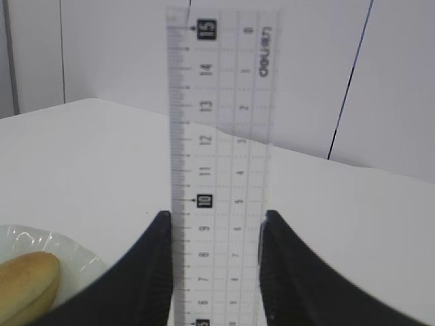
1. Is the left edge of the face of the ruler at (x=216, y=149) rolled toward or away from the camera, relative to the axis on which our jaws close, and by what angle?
1 degree away
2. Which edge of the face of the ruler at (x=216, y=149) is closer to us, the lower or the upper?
Upper
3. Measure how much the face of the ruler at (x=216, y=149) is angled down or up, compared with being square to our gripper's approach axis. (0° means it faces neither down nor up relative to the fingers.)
5 degrees up
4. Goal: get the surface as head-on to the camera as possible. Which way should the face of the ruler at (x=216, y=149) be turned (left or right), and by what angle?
0 degrees
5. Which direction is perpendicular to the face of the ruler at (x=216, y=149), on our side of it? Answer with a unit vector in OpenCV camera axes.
x=0.00, y=0.37, z=-0.93
